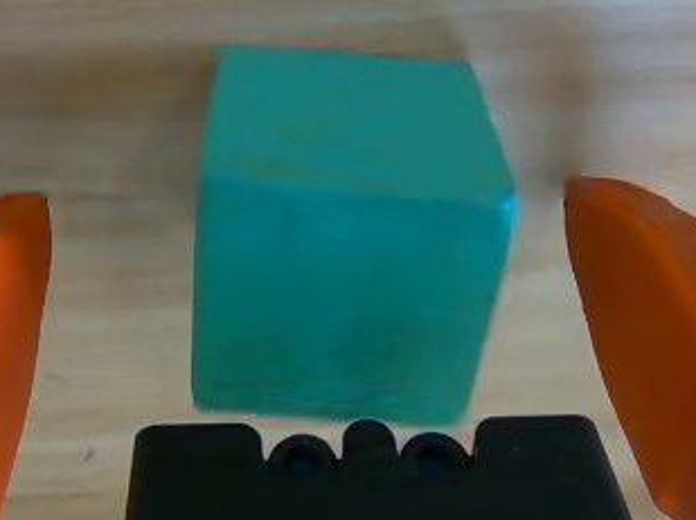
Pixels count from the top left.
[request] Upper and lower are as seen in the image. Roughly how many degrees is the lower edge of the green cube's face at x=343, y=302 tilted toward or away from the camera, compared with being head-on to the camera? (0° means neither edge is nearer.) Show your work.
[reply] Normal (right, down, forward): [0.04, 0.58, -0.81]
Result: 38 degrees away
